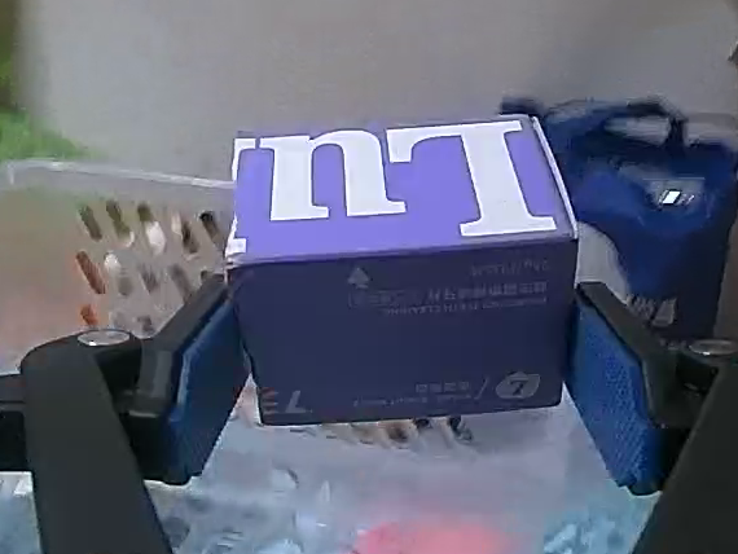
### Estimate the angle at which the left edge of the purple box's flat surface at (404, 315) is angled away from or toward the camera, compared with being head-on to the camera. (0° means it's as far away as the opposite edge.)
3° toward

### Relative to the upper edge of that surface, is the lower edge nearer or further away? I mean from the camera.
further away

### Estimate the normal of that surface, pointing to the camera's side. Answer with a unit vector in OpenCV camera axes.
[0.01, 0.47, -0.88]

